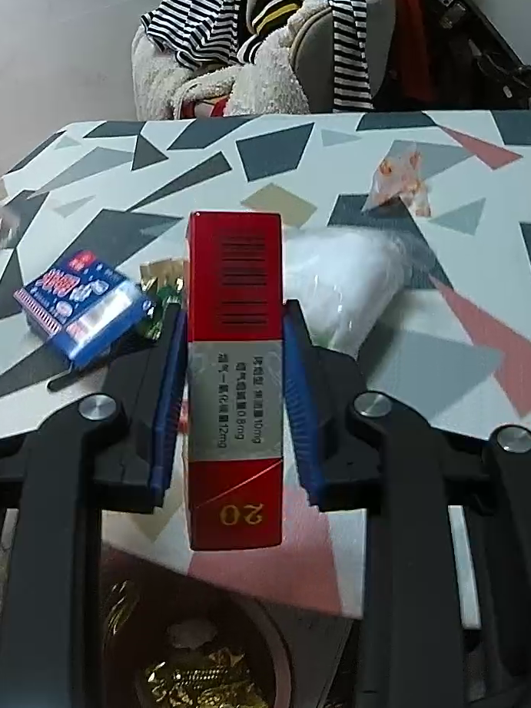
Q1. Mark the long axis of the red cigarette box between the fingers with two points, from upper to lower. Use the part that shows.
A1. x=234, y=210 and x=236, y=551

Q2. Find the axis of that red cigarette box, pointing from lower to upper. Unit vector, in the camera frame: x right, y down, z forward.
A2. [-0.01, -1.00, -0.06]

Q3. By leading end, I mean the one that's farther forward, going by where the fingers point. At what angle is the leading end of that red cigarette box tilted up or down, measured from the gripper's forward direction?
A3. Up by 60°.

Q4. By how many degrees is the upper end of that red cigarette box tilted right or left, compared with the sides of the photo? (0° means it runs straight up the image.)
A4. 0°.

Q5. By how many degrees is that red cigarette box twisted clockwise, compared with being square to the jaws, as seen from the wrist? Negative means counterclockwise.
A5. 0

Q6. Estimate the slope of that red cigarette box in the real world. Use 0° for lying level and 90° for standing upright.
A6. 43°.

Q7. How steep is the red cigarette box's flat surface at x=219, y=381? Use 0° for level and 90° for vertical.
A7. 47°.

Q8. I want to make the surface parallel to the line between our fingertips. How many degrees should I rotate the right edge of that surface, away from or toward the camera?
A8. Turn it toward the camera by 5°.

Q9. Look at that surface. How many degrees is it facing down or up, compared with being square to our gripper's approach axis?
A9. Up by 30°.

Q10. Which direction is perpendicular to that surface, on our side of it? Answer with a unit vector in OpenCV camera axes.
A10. [0.17, 0.05, -0.98]

